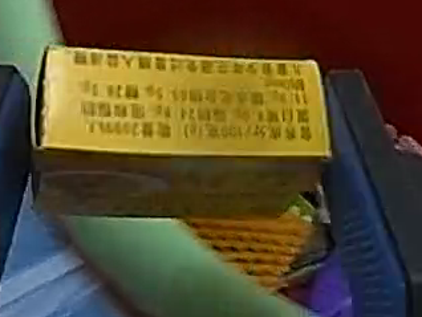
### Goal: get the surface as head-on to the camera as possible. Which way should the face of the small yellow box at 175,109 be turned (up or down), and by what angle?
Turn it down by 25 degrees.

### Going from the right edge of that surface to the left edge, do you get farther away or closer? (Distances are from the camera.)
Closer.

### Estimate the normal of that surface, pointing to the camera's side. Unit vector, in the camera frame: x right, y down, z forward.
[0.21, -0.36, -0.91]

